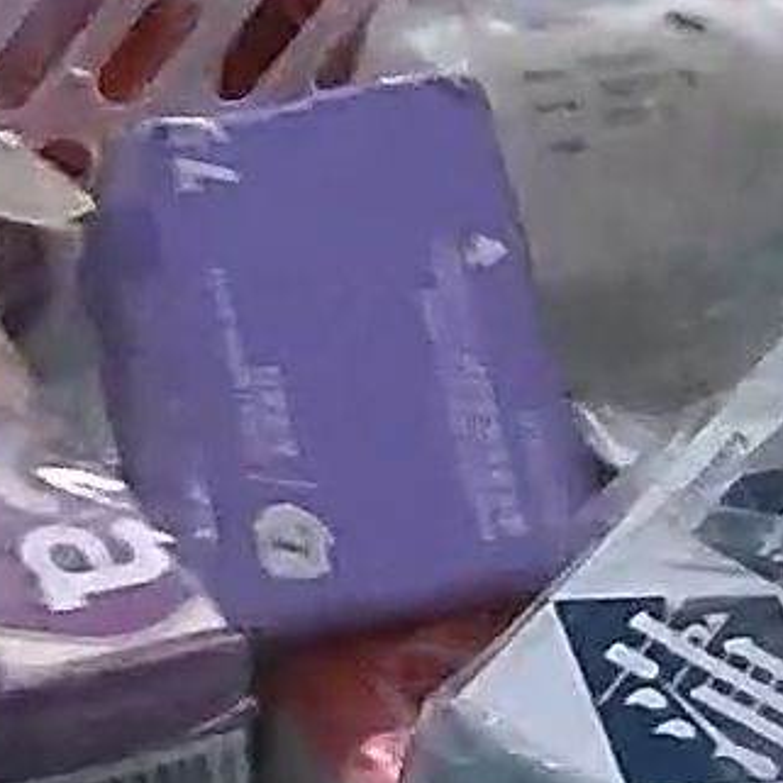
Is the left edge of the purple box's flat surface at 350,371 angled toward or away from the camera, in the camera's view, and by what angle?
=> toward by 14°
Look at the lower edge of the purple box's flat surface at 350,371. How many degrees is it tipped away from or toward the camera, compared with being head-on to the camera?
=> toward by 16°
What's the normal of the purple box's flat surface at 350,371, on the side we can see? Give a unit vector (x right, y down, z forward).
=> [0.26, -0.26, -0.93]
